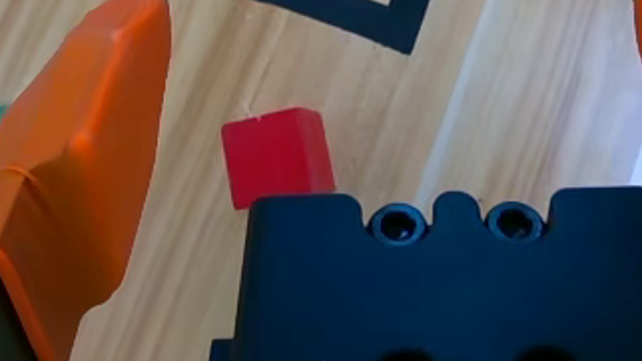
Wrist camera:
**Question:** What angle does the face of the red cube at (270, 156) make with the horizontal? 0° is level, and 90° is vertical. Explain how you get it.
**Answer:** Normal (right, down, forward): [-0.28, 0.03, -0.96]
Up: [-0.25, 0.01, -0.97]
Result: 2 deg.

